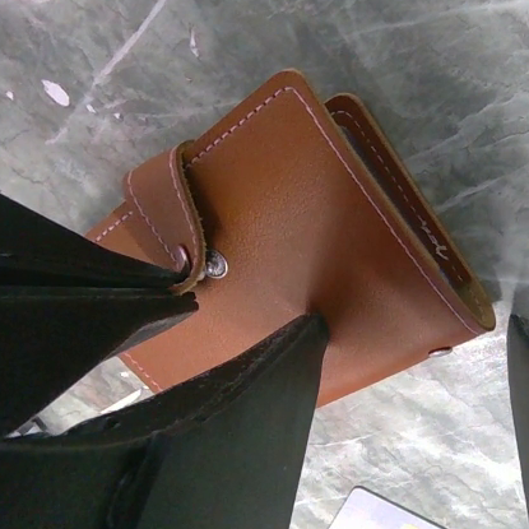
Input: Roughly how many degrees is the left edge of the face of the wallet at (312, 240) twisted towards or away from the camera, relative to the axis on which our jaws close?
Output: away from the camera by 7 degrees
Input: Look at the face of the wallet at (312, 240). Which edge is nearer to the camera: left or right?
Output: the right edge
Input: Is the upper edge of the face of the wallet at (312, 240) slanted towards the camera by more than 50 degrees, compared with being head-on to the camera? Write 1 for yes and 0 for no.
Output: 0
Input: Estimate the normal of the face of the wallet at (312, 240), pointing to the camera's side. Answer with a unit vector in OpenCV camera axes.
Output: (-0.39, 0.47, -0.79)
